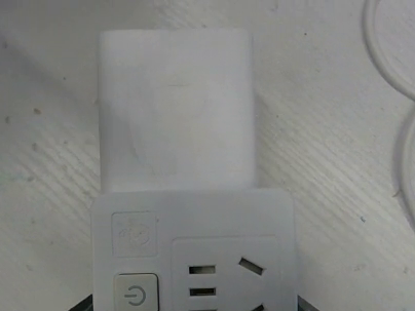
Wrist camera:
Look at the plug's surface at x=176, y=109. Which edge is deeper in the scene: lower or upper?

Upper.

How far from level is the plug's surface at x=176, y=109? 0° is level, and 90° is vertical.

10 degrees.

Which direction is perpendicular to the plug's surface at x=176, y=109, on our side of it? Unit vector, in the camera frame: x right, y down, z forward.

(0.03, -0.21, -0.98)

